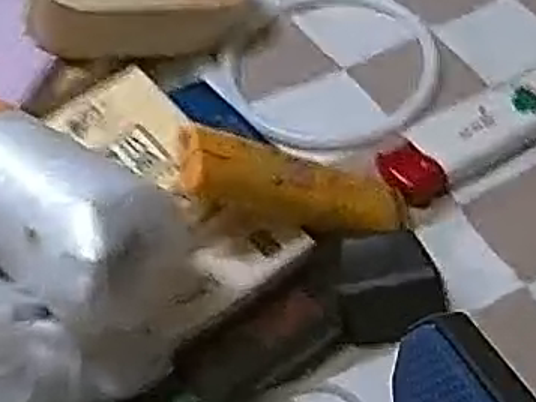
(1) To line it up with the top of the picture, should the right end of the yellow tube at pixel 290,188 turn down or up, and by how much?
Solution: turn it up by 15°
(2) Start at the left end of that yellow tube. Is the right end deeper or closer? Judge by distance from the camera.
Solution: deeper
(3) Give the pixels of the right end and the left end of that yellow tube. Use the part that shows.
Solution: 404,218 and 176,158
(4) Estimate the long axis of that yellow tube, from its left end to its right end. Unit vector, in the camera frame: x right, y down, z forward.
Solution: (0.85, 0.22, 0.49)
